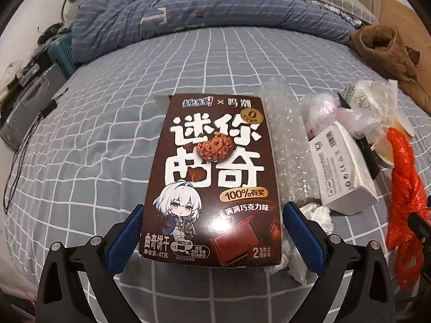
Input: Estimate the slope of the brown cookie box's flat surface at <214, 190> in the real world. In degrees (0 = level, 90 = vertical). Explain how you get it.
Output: Normal (right, down, forward): [0.00, -0.49, -0.87]
Up: [-0.07, -0.56, -0.83]
Result: 6°
